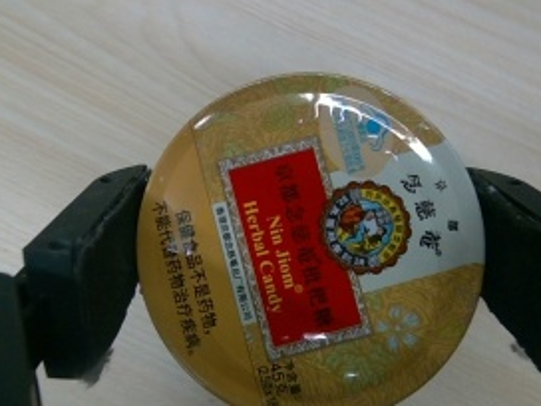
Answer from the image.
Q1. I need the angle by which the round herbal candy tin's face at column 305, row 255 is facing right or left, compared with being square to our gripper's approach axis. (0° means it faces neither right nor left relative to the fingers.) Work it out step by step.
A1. Normal (right, down, forward): [-0.01, 0.01, -1.00]
Fingers: [-0.01, -0.39, 0.92]
Result: Left by 2 degrees

